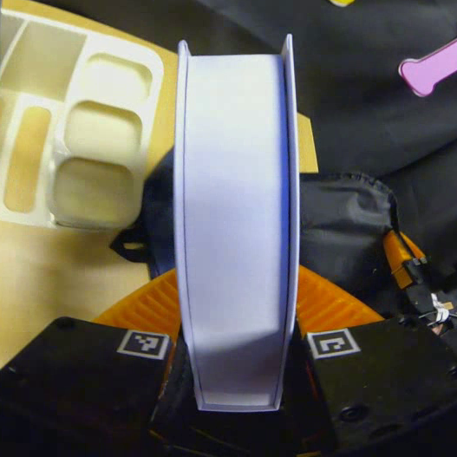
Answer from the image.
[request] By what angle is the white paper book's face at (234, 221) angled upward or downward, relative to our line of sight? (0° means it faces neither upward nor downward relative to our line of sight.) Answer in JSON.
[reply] {"direction": "down", "degrees": 9}
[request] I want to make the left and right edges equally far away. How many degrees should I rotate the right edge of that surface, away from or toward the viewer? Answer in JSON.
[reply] {"turn": "toward", "degrees": 1}
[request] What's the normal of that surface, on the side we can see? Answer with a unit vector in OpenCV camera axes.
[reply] x=0.00, y=0.18, z=-0.98
